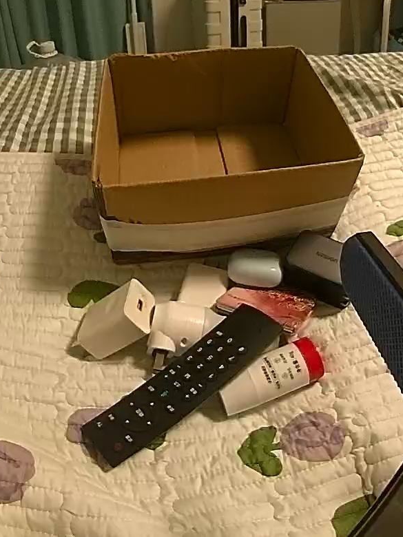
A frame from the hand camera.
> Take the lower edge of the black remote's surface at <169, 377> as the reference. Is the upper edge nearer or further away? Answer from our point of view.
further away
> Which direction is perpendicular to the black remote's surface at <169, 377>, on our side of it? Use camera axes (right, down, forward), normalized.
x=-0.22, y=-0.65, z=-0.72
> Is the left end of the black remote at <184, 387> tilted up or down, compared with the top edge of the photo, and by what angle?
37 deg down
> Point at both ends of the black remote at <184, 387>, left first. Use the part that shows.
<91, 449> and <270, 315>
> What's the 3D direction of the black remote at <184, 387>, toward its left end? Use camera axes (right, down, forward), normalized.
x=-0.75, y=0.59, z=-0.30
